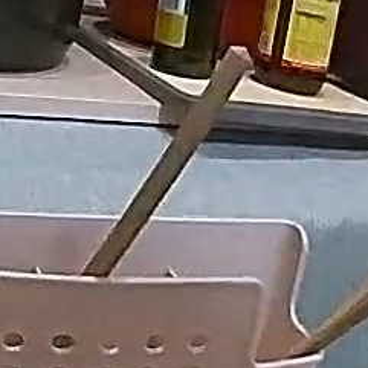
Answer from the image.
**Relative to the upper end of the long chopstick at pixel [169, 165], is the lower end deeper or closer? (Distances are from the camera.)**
deeper

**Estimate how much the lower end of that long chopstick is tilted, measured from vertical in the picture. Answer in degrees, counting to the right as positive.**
-34

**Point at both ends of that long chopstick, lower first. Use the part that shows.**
[92, 278] and [243, 49]

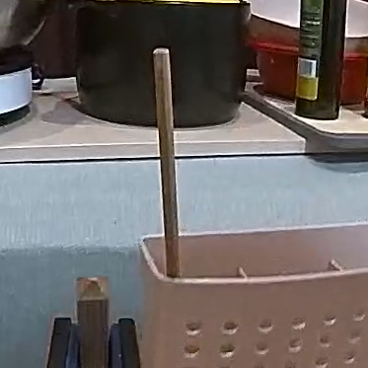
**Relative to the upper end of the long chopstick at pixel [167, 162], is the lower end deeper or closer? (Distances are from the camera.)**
deeper

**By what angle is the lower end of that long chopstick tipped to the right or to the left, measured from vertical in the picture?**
3 degrees to the right

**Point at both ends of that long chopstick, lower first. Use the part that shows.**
[172, 276] and [160, 47]

